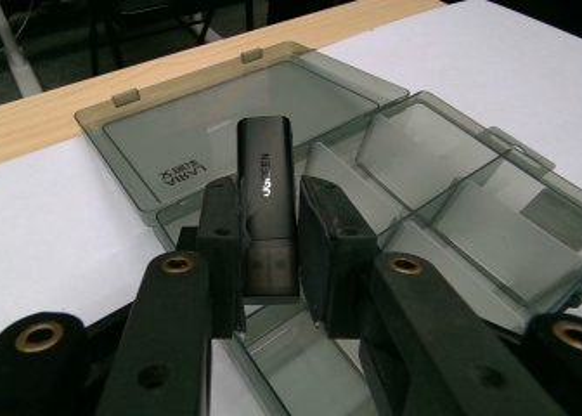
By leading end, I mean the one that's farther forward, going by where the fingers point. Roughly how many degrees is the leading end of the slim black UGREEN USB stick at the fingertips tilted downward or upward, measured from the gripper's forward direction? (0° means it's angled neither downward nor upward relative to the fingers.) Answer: 54 degrees up
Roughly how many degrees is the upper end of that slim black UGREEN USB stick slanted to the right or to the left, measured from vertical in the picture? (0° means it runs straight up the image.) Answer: 1 degree left
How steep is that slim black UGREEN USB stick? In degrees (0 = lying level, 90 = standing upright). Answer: 20 degrees
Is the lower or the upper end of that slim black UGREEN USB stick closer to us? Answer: Lower
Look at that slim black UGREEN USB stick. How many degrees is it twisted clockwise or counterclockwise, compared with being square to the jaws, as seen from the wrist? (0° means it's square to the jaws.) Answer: 0 degrees
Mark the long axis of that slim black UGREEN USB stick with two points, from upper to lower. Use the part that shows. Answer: (x=266, y=117) and (x=270, y=302)
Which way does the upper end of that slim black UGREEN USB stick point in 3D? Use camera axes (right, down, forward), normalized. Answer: x=-0.04, y=-0.95, z=0.32
